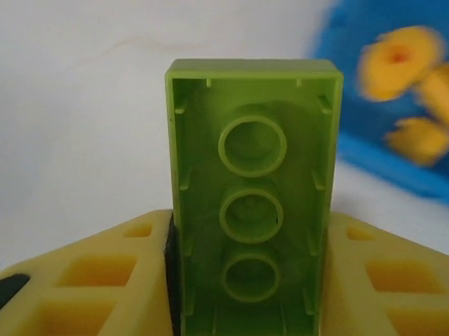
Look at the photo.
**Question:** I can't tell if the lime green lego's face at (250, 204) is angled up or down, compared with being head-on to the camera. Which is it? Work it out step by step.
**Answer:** Normal (right, down, forward): (-0.06, 0.35, -0.93)
Result: Down.

